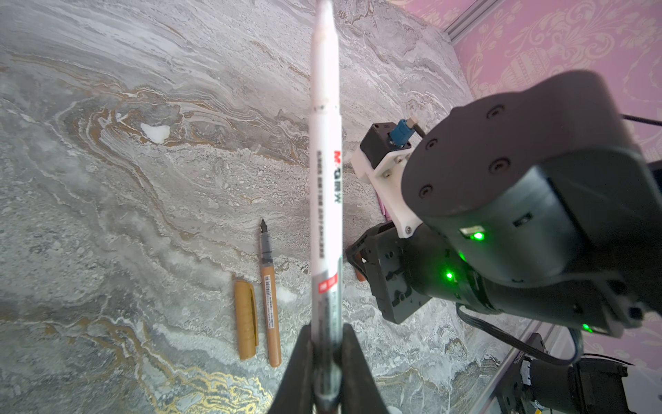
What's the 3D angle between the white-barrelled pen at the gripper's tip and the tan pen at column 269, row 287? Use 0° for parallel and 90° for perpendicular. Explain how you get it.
Ends: lower column 327, row 412; upper column 324, row 0
Axis, upper to lower (right, down, forward): (0.00, 0.99, 0.11)
Other ends: upper column 263, row 218; lower column 275, row 367
Other axis, lower to upper: (-0.16, -0.96, 0.22)
Result: 21 degrees
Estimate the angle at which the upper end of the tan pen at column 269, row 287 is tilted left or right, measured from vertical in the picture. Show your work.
Ends: upper column 263, row 218; lower column 275, row 367
Result: left by 5 degrees
